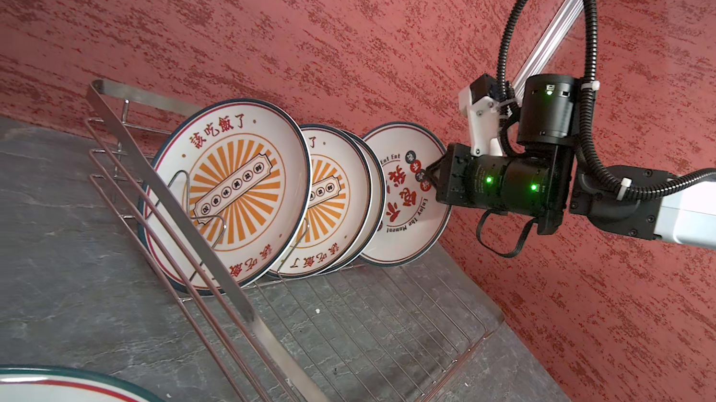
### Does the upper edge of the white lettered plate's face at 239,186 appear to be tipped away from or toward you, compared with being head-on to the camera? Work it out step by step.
Normal (right, down, forward): (-0.43, -0.31, -0.85)
Result: Away.

